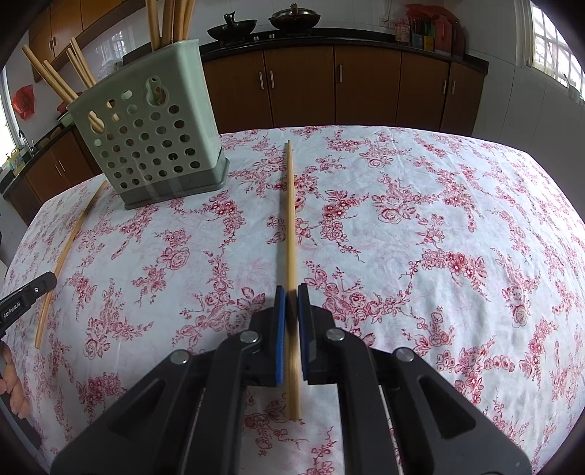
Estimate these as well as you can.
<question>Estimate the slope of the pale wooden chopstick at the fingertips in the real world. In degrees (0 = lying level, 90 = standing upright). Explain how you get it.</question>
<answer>Ends: upper (290,140); lower (293,420)
Axis, lower to upper (right, down, forward): [-0.01, -0.78, 0.63]
Up: [-0.07, -0.64, -0.76]
Result: 1 deg</answer>
